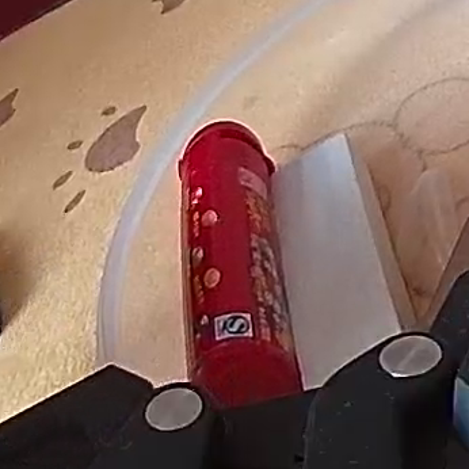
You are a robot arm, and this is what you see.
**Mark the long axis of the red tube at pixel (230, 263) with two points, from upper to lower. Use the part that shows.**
(222, 121) and (248, 405)

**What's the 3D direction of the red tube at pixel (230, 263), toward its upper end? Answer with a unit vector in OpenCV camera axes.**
[-0.03, -0.69, 0.72]

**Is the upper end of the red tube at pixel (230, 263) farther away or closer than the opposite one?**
farther away

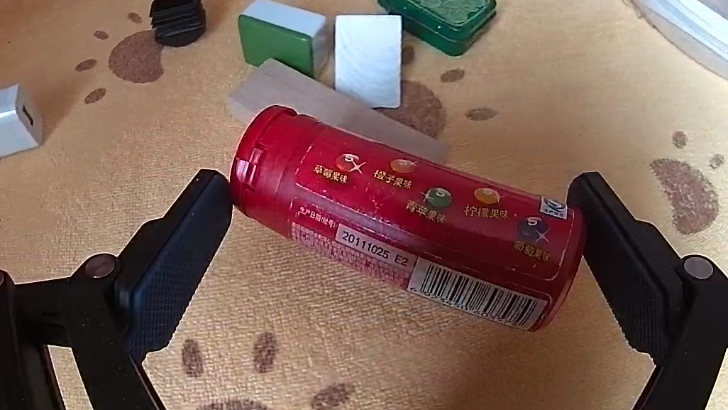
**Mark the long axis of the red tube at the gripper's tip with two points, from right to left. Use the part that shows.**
(574, 280) and (238, 145)

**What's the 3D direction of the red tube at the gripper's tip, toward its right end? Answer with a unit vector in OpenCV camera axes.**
[0.89, 0.39, -0.23]

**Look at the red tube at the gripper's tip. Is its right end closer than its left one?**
yes

